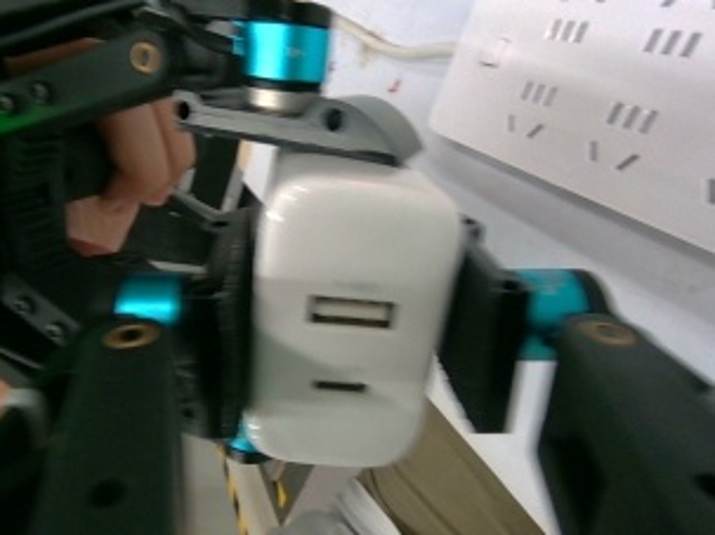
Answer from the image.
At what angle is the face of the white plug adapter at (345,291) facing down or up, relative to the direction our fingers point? 2° down.
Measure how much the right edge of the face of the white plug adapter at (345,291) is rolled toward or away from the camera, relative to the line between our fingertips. 7° toward the camera.
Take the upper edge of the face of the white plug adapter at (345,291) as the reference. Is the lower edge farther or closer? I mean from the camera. Farther.
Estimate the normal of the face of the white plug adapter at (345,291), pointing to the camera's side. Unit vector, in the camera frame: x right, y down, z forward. (0.01, 0.37, -0.93)
